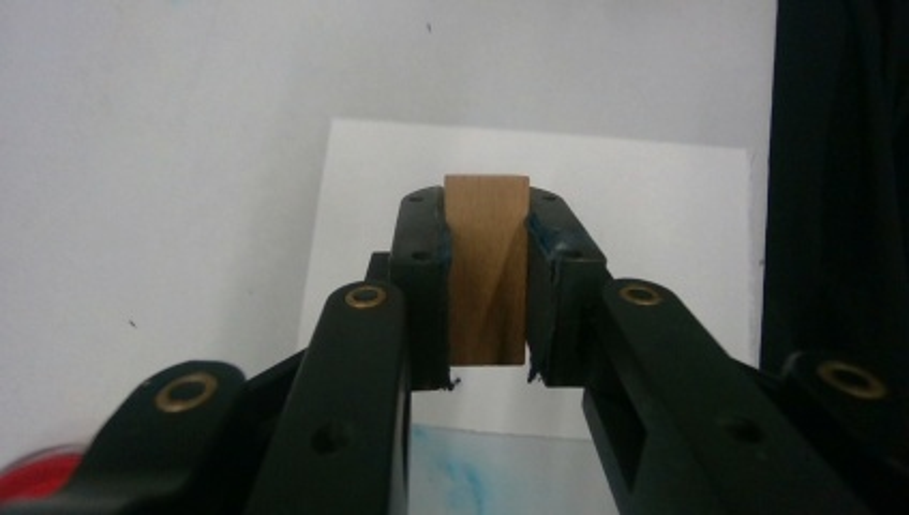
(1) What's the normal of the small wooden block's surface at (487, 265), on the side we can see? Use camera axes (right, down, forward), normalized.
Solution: x=0.02, y=0.20, z=-0.98
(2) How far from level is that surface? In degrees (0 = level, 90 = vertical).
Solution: 22 deg.
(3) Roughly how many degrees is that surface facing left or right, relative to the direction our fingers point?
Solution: Right by 1 deg.
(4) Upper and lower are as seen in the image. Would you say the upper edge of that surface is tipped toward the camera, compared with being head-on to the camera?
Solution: Yes.
